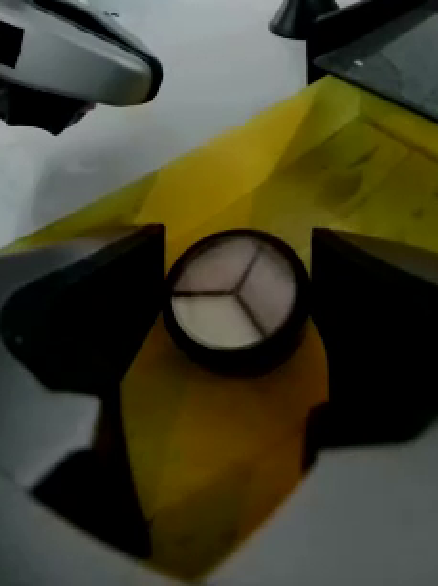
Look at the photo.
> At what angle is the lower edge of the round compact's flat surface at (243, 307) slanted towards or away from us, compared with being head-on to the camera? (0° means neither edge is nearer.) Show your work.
Normal (right, down, forward): [-0.07, -0.18, -0.98]
Result: Towards us by 8°.
